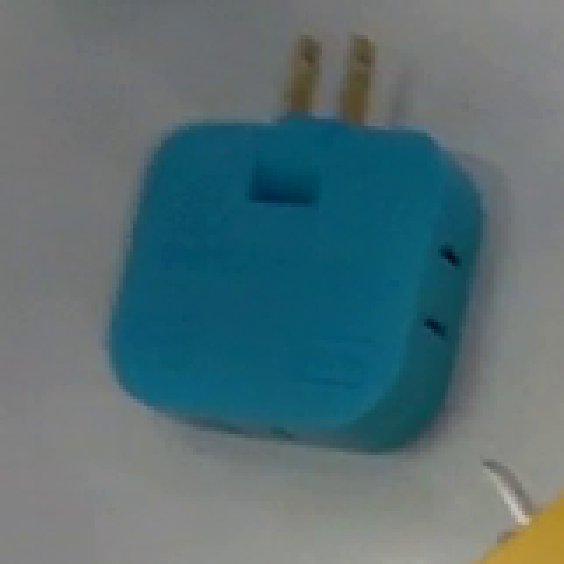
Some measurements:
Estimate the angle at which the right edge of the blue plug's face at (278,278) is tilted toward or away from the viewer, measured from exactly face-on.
Toward by 36 degrees.
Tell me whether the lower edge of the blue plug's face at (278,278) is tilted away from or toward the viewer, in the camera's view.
Toward.
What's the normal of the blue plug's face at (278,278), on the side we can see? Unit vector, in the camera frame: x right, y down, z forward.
x=-0.54, y=-0.36, z=-0.76
